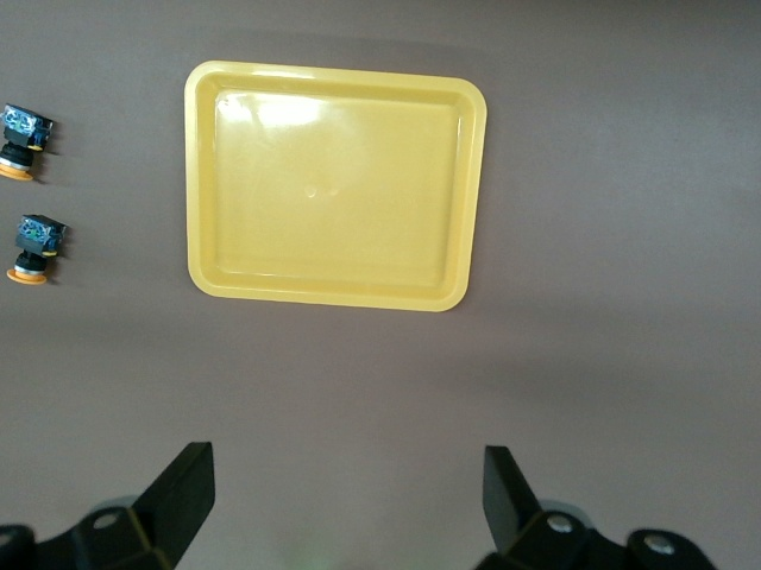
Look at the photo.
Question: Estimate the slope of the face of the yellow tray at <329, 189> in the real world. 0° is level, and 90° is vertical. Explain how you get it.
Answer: Normal (right, down, forward): [0.00, 0.22, -0.98]
Up: [-0.01, 0.20, -0.98]
Result: 1 degree.

